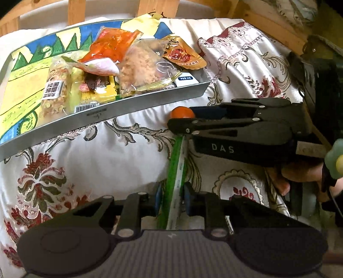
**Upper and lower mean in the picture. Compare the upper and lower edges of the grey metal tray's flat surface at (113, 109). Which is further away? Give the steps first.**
Normal (right, down, forward): x=0.44, y=0.83, z=-0.36
Result: lower

